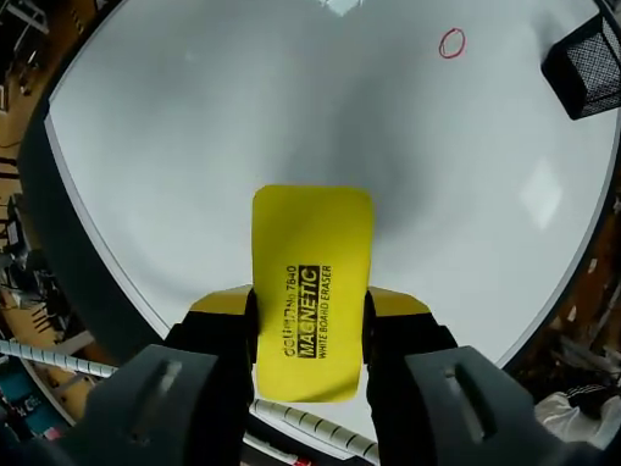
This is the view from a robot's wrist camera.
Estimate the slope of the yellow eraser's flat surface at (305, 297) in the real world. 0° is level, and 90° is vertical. 5°.
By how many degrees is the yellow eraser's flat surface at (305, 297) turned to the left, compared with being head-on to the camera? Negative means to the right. 2
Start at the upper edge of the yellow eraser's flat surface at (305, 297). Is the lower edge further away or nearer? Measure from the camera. Further away.
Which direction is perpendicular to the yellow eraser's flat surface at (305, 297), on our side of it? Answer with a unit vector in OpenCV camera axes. [-0.01, 0.08, -1.00]
